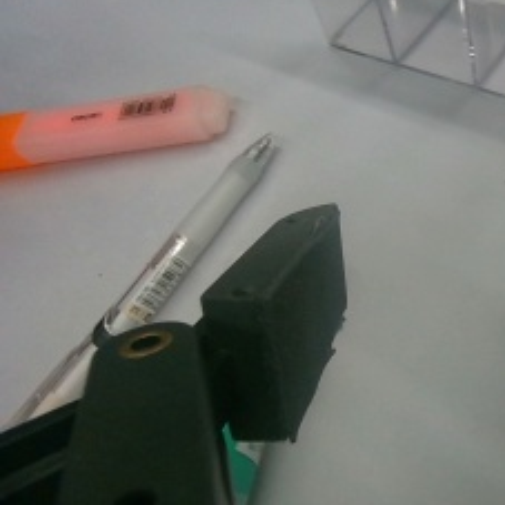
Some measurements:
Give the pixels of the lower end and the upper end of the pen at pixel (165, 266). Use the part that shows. (22, 431) and (275, 138)
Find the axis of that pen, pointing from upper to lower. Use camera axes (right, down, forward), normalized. (-0.57, 0.80, -0.17)
